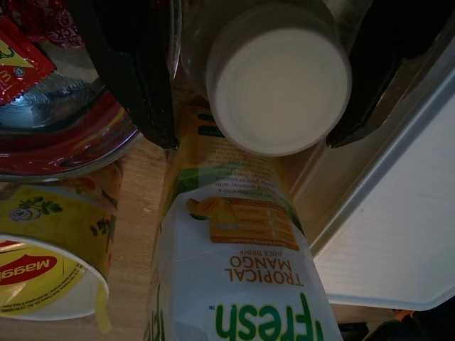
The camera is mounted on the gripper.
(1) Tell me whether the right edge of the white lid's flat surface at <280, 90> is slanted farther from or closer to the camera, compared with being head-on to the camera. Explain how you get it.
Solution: Normal (right, down, forward): [0.10, 0.61, -0.79]
Result: farther
